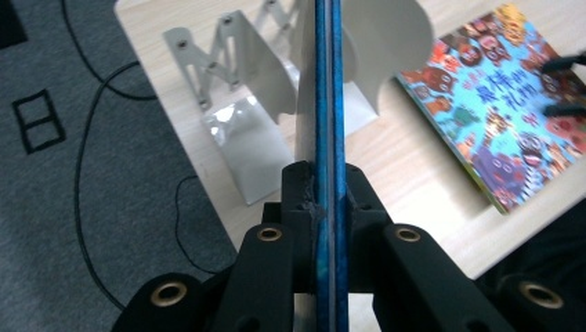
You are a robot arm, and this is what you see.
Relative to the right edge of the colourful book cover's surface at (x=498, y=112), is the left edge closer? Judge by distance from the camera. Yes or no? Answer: yes
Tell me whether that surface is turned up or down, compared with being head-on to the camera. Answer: up
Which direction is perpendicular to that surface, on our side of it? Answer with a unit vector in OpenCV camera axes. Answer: (0.12, -0.29, -0.95)
